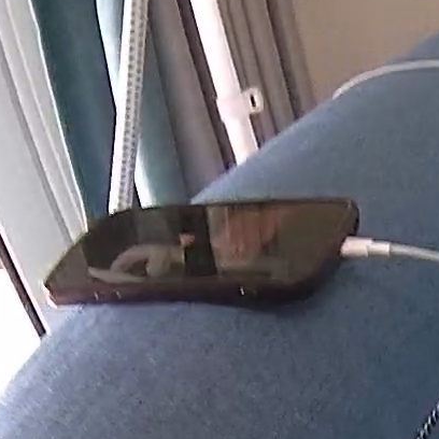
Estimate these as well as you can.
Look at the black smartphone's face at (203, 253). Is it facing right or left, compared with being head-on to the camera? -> Left
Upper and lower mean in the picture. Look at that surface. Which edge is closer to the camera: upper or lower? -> The lower edge
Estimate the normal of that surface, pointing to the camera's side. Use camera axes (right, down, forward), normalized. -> x=-0.25, y=-0.85, z=-0.46
